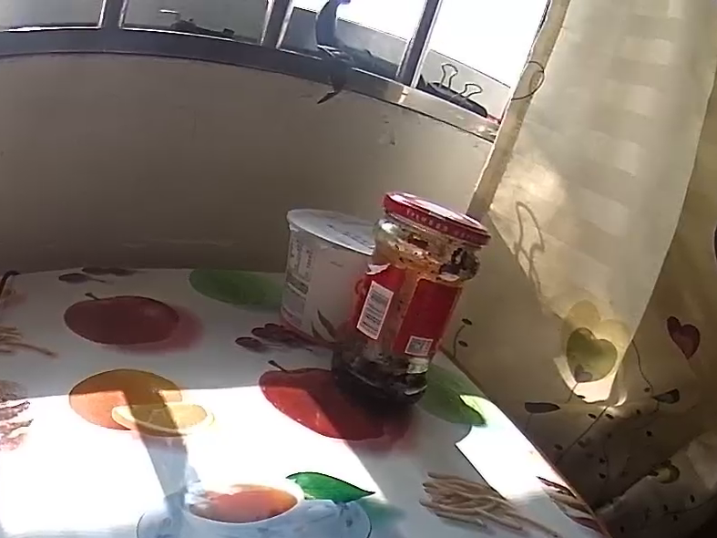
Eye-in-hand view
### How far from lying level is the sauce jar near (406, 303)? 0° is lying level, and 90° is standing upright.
89°

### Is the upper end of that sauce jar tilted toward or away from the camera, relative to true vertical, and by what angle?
1° away

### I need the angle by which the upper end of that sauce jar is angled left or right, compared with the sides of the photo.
21° right

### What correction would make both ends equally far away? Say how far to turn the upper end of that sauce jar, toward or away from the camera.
Turn it 17° away from the camera

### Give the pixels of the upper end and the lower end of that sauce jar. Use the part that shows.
(443, 206) and (368, 401)

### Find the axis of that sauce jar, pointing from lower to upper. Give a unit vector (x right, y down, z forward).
[0.30, -0.92, -0.25]

